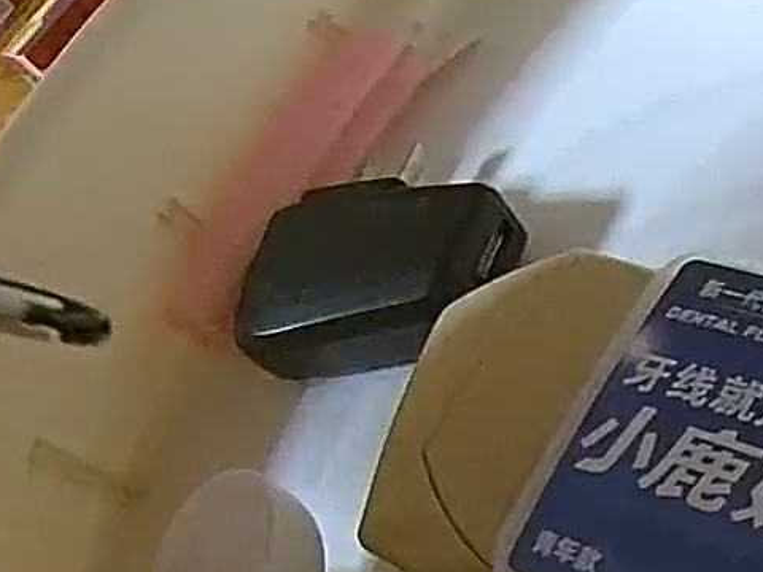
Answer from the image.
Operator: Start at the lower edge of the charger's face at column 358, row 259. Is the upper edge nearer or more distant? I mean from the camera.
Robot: more distant
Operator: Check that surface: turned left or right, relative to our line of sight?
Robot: left
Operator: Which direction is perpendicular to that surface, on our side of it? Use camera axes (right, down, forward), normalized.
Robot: (-0.53, -0.48, -0.70)
